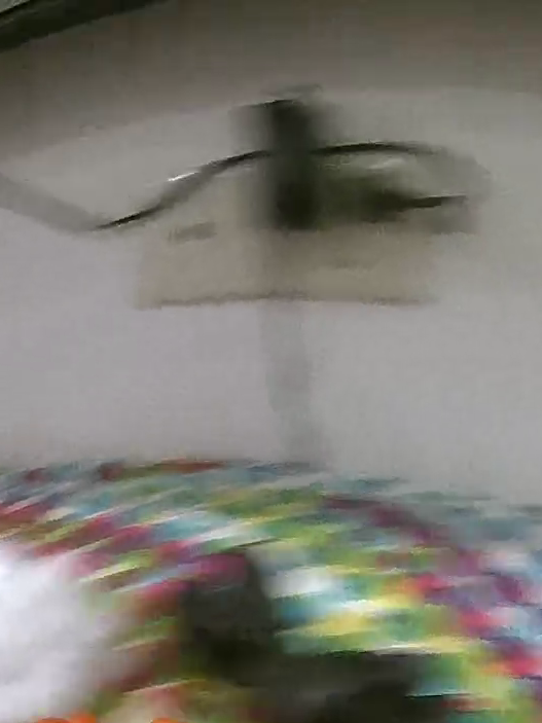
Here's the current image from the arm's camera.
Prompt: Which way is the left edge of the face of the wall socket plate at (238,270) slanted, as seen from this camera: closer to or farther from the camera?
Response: Farther from the camera.

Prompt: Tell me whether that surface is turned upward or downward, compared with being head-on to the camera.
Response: Downward.

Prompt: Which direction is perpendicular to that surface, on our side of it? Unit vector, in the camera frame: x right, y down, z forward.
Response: (-0.28, 0.29, -0.92)

